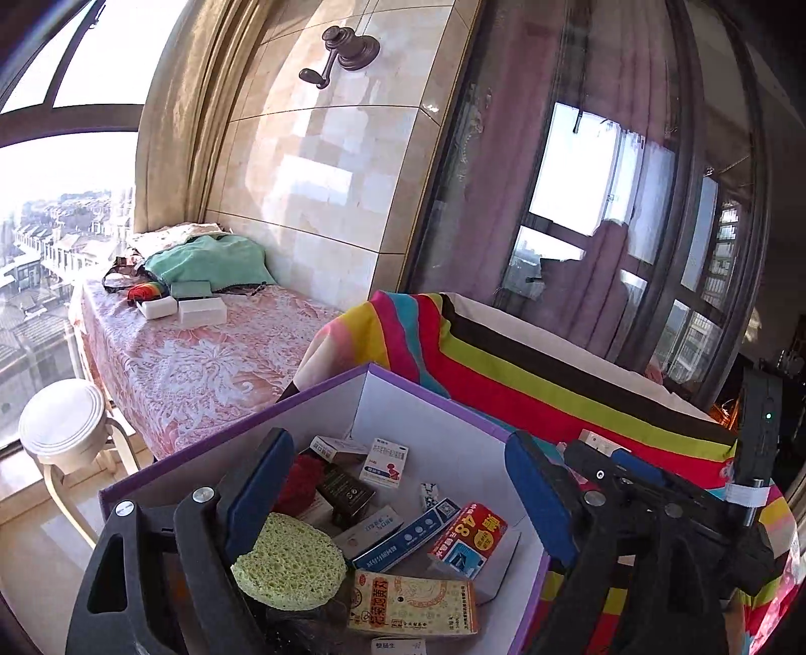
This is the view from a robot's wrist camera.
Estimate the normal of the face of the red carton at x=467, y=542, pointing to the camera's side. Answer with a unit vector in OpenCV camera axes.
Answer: x=0.21, y=-0.48, z=-0.85
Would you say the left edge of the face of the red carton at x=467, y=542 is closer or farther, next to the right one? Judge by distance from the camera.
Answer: closer
